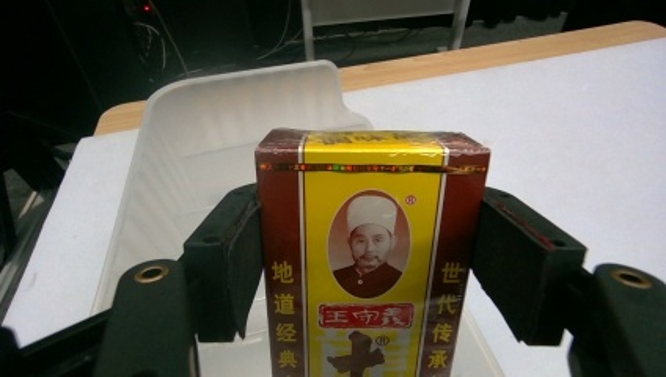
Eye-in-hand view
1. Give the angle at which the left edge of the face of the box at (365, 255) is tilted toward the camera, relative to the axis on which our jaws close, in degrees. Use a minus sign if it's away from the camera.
0
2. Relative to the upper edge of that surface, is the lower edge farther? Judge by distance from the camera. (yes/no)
Yes
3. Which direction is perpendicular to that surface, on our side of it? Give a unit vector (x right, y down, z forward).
[0.00, 0.25, -0.97]
